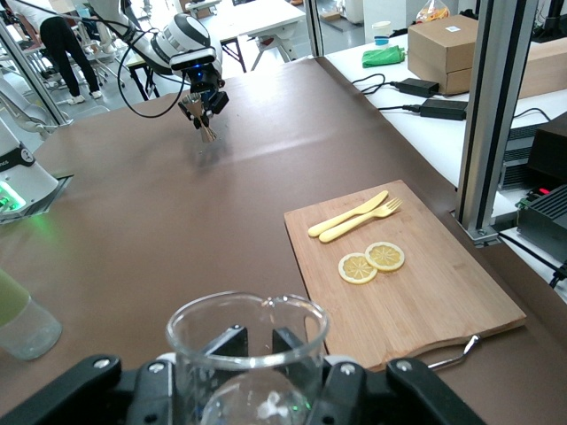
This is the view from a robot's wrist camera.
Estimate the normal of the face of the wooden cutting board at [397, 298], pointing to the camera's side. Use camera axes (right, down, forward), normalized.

x=-0.20, y=-0.76, z=-0.62

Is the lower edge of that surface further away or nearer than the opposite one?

Nearer.

